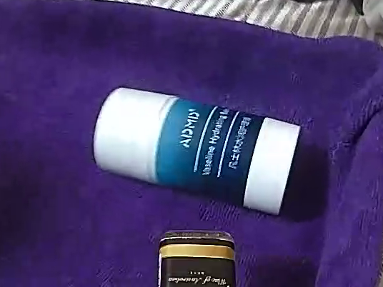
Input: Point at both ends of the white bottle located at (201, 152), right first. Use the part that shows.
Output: (308, 183) and (95, 123)
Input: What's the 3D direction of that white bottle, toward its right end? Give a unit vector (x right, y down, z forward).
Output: [0.93, 0.26, -0.25]
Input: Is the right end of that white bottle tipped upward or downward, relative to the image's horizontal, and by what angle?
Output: Down by 16 degrees
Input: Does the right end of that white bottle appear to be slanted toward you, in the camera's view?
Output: Yes
